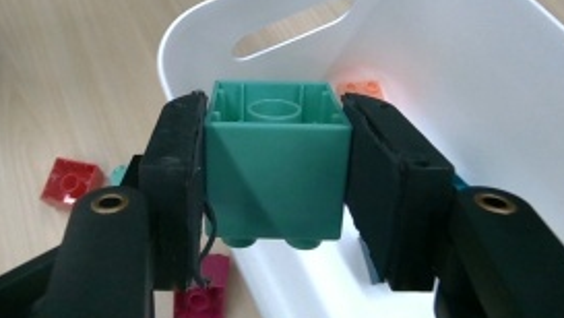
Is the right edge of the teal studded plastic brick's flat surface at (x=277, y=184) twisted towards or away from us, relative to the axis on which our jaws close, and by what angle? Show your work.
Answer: Normal (right, down, forward): x=-0.05, y=0.42, z=-0.91
Line between the fingertips: x=0.99, y=0.00, z=0.11
Result: towards us by 9 degrees
